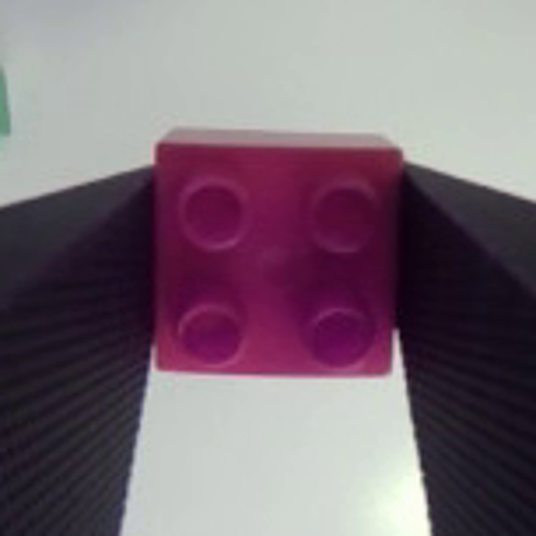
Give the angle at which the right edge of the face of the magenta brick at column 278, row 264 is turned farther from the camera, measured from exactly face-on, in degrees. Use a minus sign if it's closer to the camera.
1
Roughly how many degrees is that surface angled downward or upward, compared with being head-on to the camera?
17° downward
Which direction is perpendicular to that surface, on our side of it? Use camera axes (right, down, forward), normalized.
[0.01, 0.29, -0.96]
